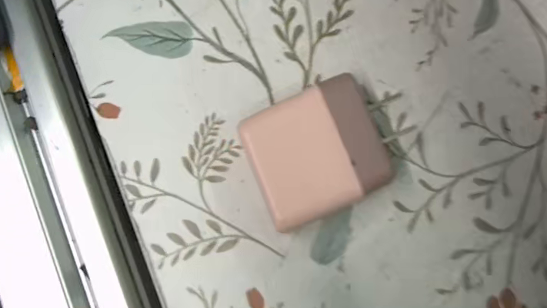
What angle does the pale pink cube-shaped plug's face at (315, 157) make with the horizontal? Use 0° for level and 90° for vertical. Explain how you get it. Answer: Normal (right, down, forward): x=-0.12, y=-0.15, z=-0.98
Up: x=-0.05, y=-0.17, z=-0.98
Result: 4°
